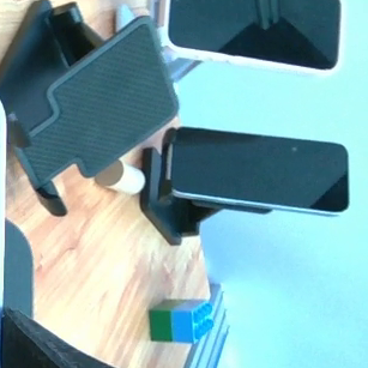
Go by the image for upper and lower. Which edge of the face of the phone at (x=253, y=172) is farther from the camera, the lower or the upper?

upper

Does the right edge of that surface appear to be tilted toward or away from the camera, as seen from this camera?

away

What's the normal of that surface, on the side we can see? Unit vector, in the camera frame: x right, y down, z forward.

x=0.32, y=-0.43, z=-0.84

